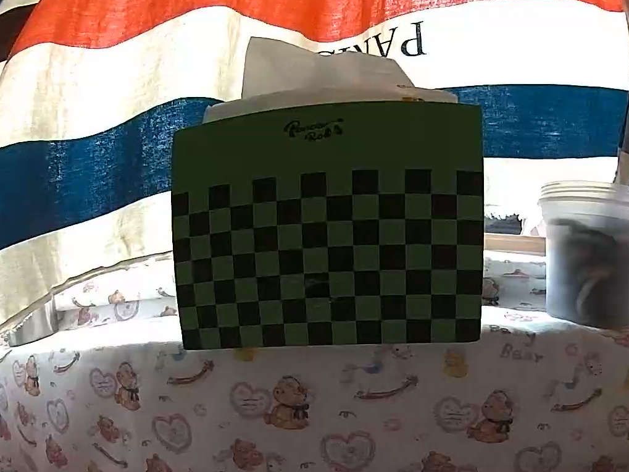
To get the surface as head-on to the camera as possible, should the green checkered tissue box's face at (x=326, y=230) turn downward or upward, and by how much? turn it down by 1°
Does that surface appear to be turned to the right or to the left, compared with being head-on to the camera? left
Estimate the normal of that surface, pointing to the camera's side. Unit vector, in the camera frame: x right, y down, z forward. (-0.18, 0.01, -0.98)
